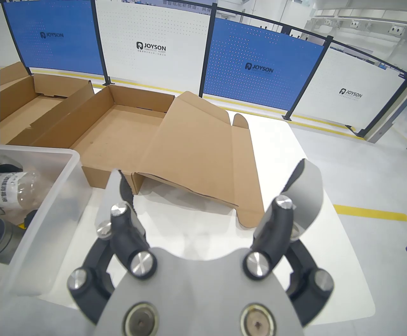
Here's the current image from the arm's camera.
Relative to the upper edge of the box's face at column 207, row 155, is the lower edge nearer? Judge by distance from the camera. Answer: yes
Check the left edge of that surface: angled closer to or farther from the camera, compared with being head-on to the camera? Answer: closer
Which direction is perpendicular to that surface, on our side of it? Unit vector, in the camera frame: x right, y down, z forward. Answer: (0.43, -0.58, -0.69)
